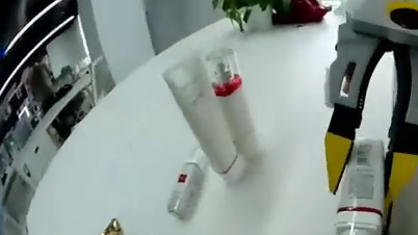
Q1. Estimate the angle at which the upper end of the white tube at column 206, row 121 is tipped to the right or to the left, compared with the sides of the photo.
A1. 25 degrees to the left

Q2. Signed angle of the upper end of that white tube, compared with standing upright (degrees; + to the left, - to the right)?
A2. 2

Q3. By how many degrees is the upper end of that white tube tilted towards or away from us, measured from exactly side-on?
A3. 32 degrees towards us

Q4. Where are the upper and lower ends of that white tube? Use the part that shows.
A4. column 181, row 61 and column 237, row 179

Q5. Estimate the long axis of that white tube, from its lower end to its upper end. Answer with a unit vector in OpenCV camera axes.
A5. [-0.39, -0.78, -0.49]

